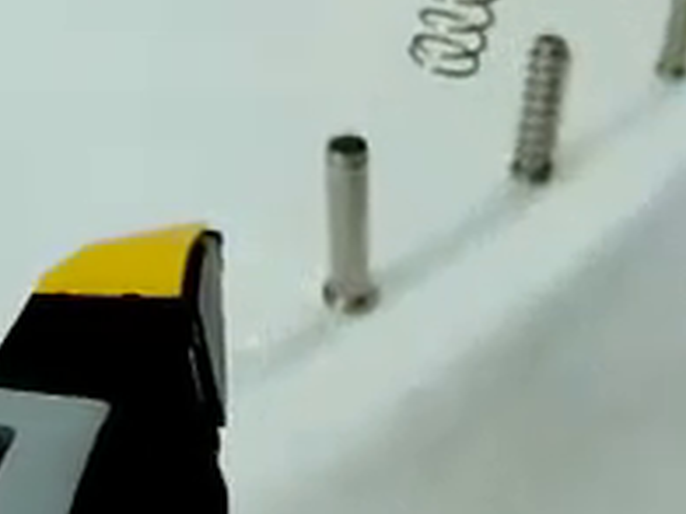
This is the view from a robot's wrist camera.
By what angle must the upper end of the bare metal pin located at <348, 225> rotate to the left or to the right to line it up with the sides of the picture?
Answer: Turn it right by 2 deg.
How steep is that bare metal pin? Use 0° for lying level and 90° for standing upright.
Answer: 88 deg.
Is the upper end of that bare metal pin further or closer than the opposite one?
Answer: Closer.
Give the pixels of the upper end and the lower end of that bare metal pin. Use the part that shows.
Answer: <345, 137> and <352, 312>
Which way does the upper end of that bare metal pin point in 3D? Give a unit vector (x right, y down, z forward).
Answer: [-0.02, -0.71, -0.70]
